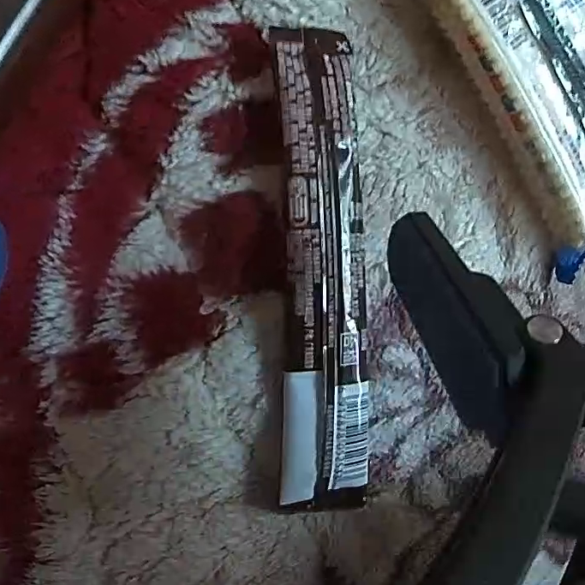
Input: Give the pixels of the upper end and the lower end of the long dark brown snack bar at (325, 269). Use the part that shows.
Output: (312, 23) and (318, 510)
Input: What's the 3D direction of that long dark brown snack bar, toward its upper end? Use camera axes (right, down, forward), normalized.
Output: [-0.01, -1.00, -0.01]
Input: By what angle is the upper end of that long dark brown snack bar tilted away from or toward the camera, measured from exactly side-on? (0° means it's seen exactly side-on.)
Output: 2 deg away from the camera
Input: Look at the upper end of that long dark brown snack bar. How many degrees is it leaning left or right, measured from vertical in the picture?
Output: 1 deg left
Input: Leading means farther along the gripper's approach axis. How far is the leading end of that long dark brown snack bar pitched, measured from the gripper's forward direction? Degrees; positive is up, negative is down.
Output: 51
